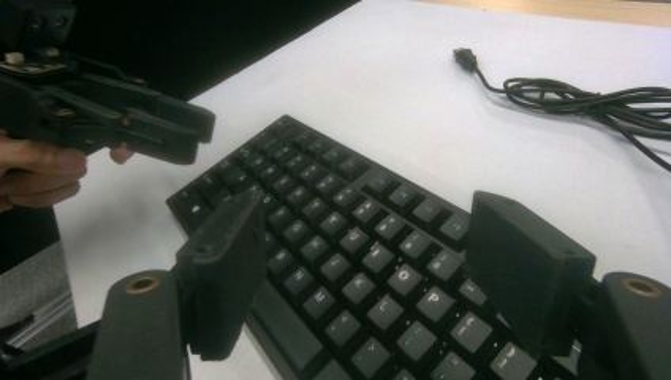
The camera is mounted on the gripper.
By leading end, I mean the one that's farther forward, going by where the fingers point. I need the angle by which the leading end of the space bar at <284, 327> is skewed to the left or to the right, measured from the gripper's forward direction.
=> 38 degrees left
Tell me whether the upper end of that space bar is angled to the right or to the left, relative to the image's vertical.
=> left
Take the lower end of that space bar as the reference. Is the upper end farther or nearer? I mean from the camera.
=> farther
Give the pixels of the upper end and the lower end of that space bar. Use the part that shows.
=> <255, 288> and <314, 367>
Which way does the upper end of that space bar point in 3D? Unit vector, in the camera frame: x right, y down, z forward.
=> [-0.61, -0.43, 0.67]
